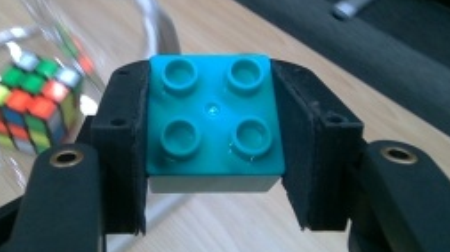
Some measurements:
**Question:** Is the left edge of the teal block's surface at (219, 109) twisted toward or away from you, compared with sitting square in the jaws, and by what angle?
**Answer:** 0°

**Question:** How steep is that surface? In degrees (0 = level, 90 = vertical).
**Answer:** 15°

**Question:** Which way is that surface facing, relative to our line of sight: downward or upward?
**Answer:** Up

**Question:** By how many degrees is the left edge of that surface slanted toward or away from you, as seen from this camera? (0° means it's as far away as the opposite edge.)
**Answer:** Toward by 6°

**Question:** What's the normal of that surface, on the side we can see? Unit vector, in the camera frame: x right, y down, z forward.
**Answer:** (0.11, -0.39, -0.92)

